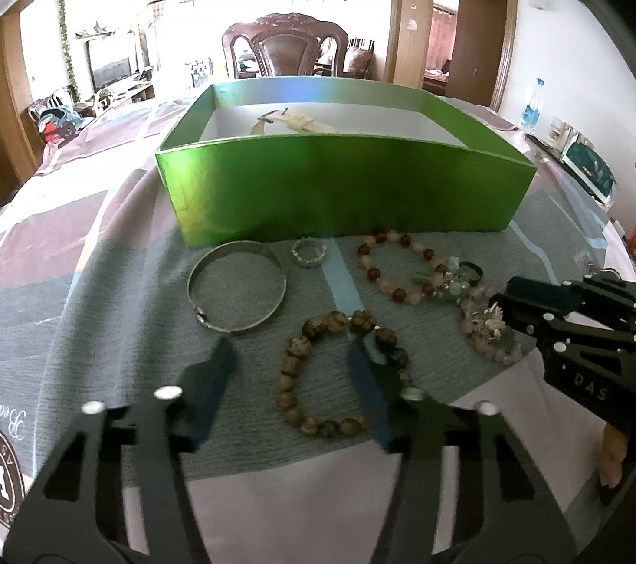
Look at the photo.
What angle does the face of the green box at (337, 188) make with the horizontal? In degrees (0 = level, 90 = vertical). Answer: 89 degrees
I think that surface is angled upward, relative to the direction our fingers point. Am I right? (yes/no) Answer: no
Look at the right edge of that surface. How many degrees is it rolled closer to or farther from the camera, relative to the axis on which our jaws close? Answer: farther from the camera by 6 degrees
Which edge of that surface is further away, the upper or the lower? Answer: the lower edge
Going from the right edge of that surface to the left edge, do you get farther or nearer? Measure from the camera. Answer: nearer
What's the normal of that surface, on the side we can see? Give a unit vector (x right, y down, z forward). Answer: (0.17, 0.80, -0.58)
